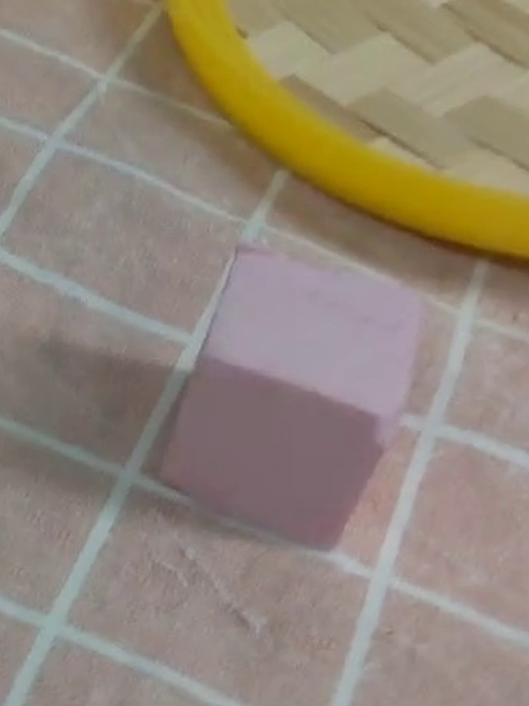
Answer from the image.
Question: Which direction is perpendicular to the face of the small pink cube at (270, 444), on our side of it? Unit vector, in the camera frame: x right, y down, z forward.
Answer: (-0.21, 0.60, -0.77)

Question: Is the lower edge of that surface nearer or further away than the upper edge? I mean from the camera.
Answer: further away

